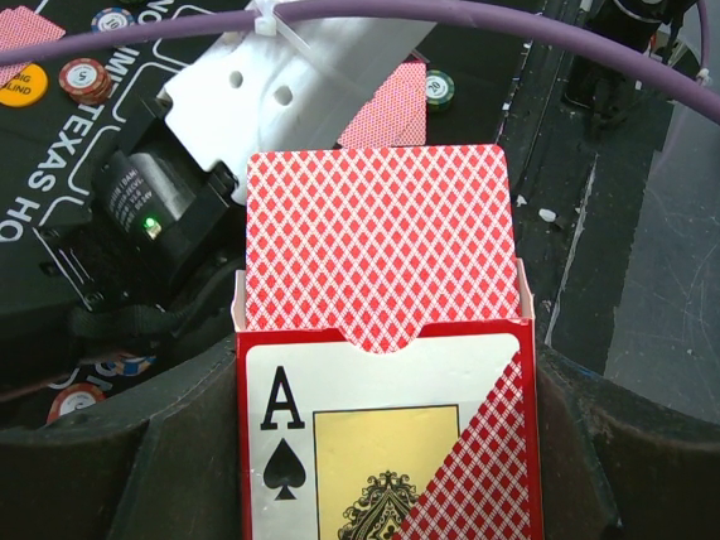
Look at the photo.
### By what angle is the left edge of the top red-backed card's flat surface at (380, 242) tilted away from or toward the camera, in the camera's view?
1 degree away

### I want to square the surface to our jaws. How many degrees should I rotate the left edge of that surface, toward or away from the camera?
turn it 1 degree away from the camera

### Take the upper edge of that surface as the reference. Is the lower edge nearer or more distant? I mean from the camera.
nearer

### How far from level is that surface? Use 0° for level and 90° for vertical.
4 degrees

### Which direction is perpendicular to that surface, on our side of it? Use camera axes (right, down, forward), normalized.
x=-0.05, y=-0.28, z=-0.96

